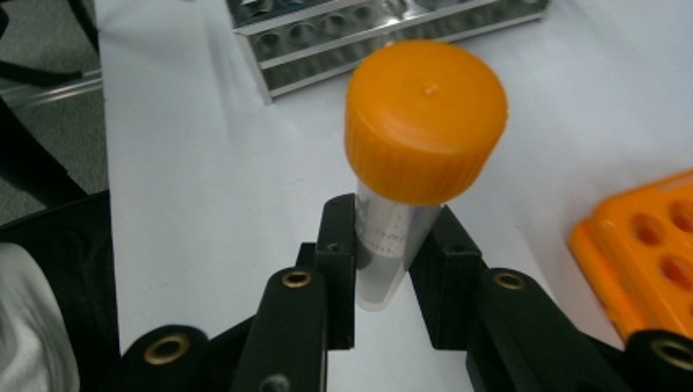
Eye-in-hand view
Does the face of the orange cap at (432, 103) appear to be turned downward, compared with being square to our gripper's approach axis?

no

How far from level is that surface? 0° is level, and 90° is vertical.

3 degrees

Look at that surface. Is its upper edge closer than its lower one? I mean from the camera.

no

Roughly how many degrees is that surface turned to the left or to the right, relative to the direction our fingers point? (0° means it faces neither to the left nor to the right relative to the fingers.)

to the left by 2 degrees

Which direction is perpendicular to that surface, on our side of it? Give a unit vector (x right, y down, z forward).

[-0.01, -0.41, -0.91]

